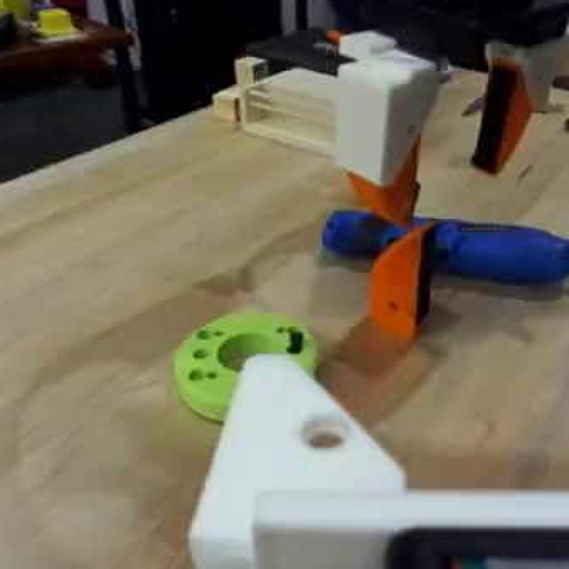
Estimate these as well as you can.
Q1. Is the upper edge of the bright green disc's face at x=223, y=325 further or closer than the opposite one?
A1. further

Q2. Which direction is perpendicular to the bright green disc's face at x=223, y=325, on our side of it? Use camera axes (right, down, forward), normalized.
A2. [-0.04, -0.82, -0.58]

